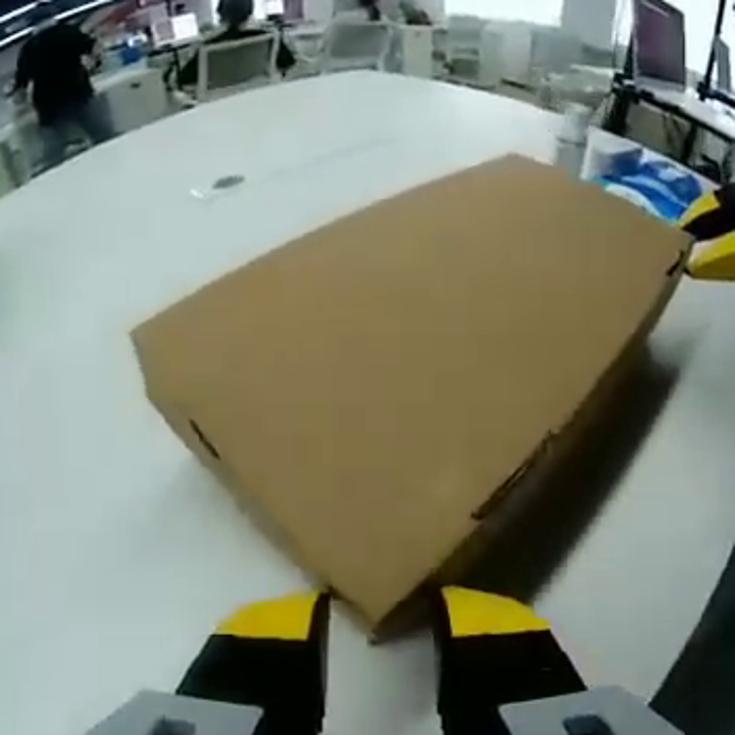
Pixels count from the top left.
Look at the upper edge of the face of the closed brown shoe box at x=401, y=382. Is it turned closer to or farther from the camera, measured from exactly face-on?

Farther.

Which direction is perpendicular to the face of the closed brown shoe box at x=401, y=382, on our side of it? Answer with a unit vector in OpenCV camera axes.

[-0.01, -0.67, -0.75]

